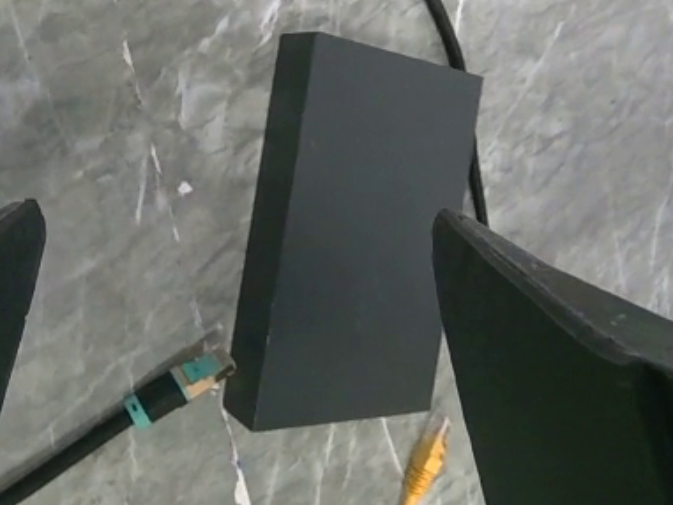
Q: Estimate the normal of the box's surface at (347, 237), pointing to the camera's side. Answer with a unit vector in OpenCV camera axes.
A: [0.63, 0.21, -0.74]
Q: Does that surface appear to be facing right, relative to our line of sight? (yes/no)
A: yes
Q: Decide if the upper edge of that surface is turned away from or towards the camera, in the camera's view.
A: towards
